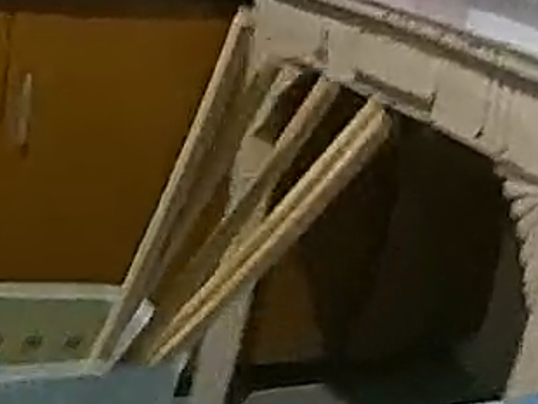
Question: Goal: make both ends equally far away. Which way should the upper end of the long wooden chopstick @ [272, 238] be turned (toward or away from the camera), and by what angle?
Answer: turn it 14 deg away from the camera

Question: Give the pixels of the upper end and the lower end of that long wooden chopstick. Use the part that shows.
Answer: [389, 109] and [148, 361]

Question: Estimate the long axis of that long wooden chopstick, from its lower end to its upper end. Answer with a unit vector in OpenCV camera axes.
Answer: [0.68, -0.70, -0.21]

